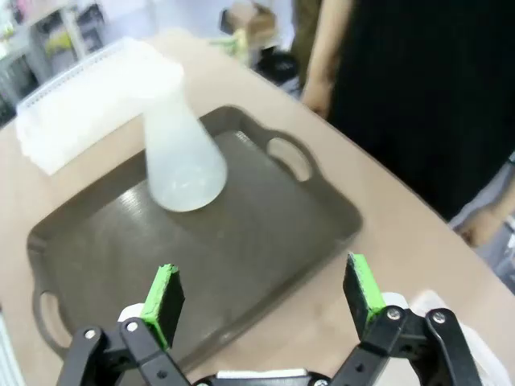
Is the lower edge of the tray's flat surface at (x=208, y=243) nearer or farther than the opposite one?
nearer
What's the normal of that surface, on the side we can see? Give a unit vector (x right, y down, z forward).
[-0.04, -0.55, -0.83]
